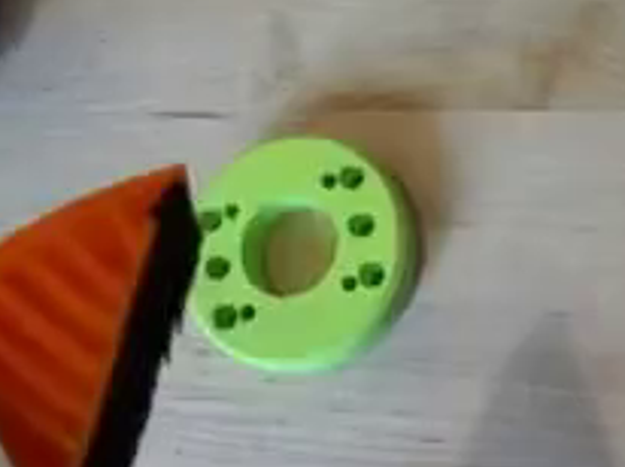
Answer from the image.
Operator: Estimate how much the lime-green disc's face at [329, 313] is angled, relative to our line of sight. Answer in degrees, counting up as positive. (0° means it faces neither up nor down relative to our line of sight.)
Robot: 13
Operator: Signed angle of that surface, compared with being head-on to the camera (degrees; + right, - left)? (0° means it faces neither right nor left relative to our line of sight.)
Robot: -19
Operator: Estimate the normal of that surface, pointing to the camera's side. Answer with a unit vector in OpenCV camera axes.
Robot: x=-0.33, y=-0.28, z=-0.90
